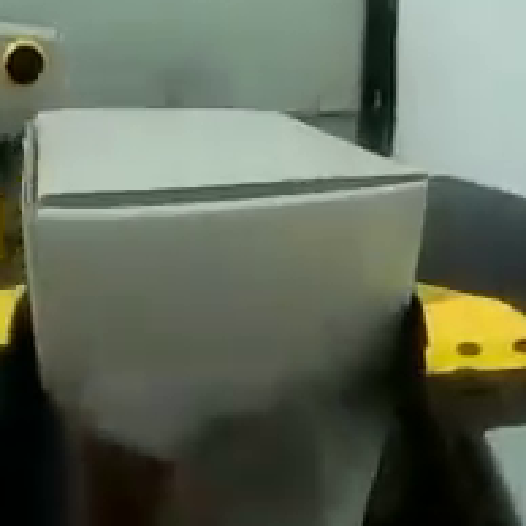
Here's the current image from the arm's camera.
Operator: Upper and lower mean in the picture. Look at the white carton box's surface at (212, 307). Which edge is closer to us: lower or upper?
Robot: Upper
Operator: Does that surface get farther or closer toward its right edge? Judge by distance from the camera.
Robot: Farther
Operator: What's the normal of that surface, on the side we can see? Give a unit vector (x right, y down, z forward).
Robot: (0.31, 0.41, -0.86)
